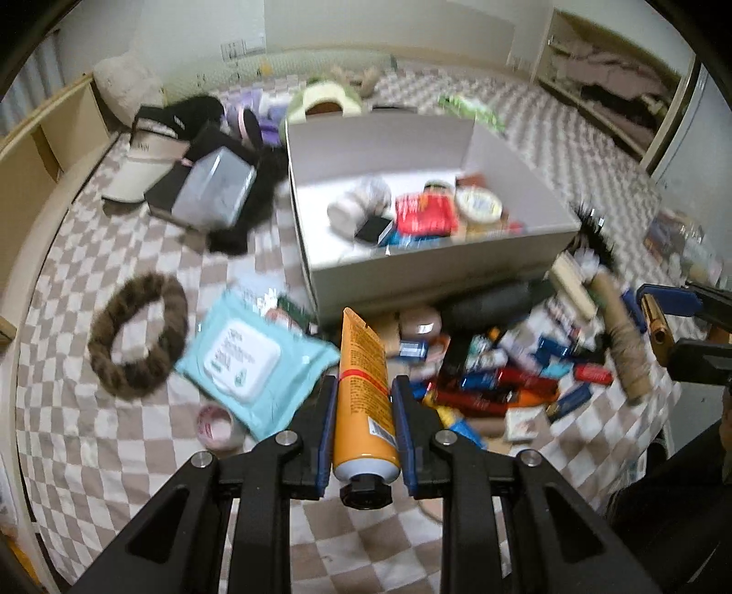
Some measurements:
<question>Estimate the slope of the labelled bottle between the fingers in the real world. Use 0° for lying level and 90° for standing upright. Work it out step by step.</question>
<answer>Ends: lower 370,509; upper 358,307
Axis, upper to lower (right, down, forward): [0.05, 0.41, -0.91]
Up: [0.06, -0.51, -0.86]
Result: 35 deg.</answer>
